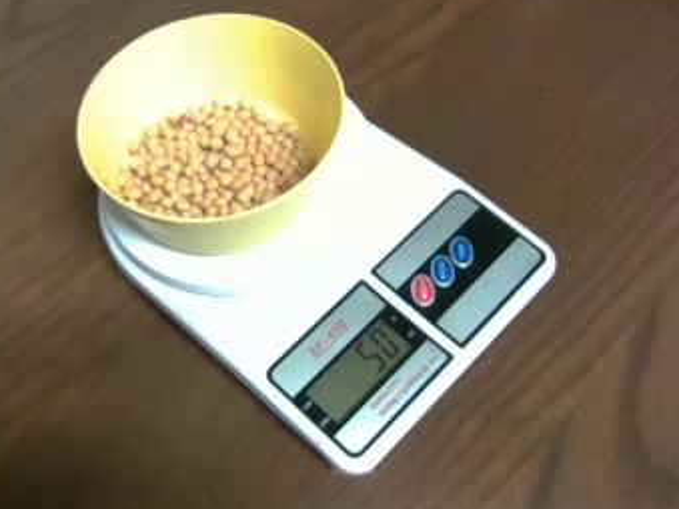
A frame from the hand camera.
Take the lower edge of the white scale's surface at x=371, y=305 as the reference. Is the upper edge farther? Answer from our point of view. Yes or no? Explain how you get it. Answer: Normal (right, down, forward): (0.14, -0.49, -0.86)
Result: yes
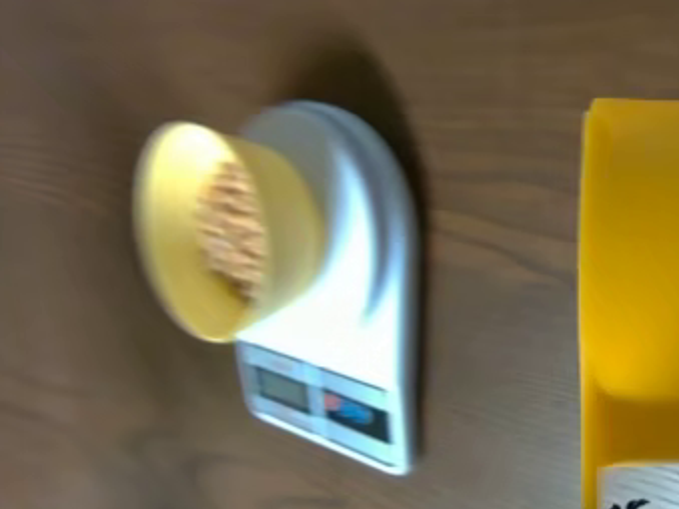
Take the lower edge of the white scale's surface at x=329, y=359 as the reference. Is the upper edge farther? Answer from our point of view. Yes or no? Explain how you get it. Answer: Normal (right, down, forward): (-0.75, 0.22, -0.63)
Result: no
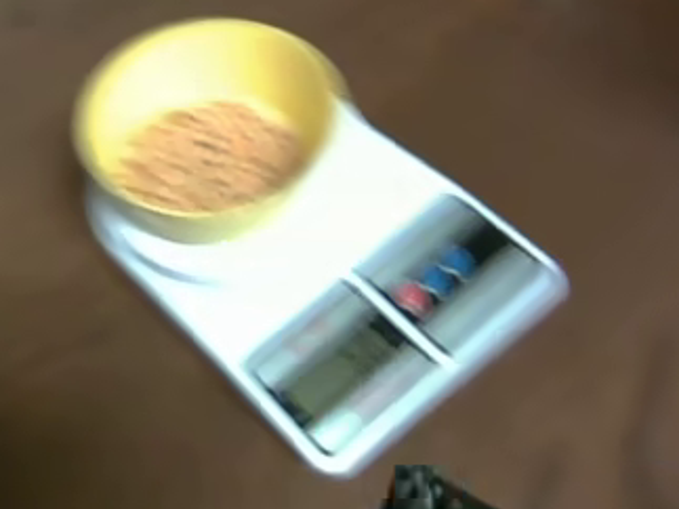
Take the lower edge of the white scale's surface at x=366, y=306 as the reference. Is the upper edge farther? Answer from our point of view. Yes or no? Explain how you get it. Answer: Normal (right, down, forward): (0.20, -0.46, -0.87)
Result: yes
